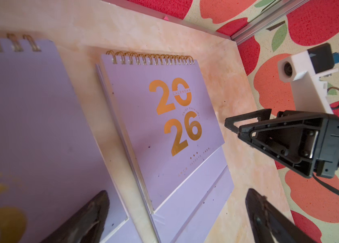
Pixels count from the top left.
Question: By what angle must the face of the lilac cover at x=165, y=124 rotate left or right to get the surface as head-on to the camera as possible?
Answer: Turn it 39° left.

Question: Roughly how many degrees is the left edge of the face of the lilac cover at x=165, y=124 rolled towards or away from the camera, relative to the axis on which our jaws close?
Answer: 42° towards.

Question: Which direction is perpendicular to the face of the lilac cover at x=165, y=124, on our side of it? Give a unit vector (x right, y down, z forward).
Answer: (0.63, -0.21, -0.75)

